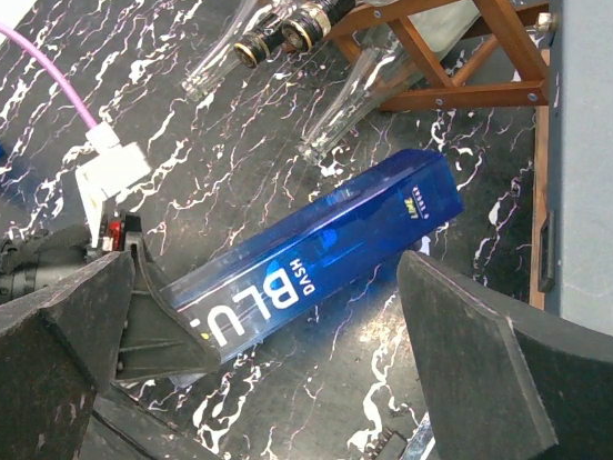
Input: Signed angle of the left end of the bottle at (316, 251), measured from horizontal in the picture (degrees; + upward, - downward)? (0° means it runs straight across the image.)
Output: -31
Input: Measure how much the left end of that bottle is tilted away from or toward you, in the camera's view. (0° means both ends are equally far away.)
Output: 14° toward
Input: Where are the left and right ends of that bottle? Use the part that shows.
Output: (182, 331) and (451, 169)
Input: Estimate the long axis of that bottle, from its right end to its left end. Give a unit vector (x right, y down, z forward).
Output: x=-0.84, y=0.49, z=-0.23
